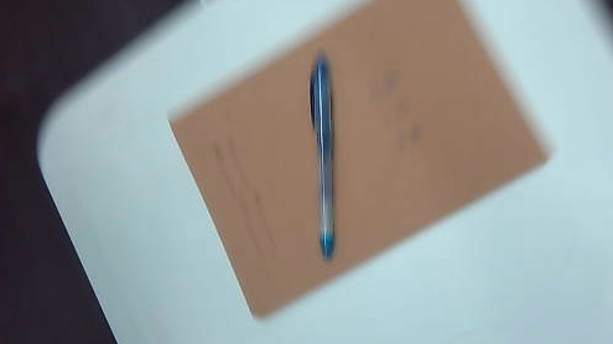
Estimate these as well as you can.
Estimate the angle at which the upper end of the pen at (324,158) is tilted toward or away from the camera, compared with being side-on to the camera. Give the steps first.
Ends: upper (320,56); lower (329,259)
Axis, lower to upper (right, down, forward): (-0.04, -1.00, 0.08)
Result: 6 deg away from the camera

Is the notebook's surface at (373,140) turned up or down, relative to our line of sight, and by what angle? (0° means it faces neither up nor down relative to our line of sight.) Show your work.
Normal (right, down, forward): (-0.33, -0.10, -0.94)
Result: 9 deg up

